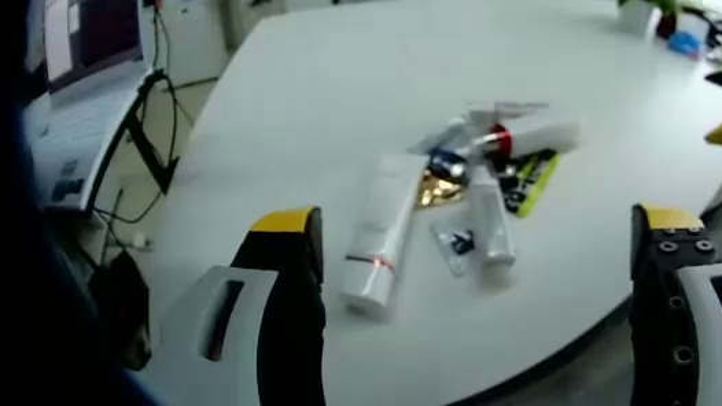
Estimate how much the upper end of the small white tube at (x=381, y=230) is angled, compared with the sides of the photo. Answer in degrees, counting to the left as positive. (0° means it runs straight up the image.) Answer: -15
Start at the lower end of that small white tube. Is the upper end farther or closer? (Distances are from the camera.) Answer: Farther
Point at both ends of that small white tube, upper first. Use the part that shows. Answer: (x=405, y=148) and (x=361, y=310)
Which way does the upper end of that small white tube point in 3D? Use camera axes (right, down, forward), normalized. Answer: x=0.29, y=-0.72, z=0.63
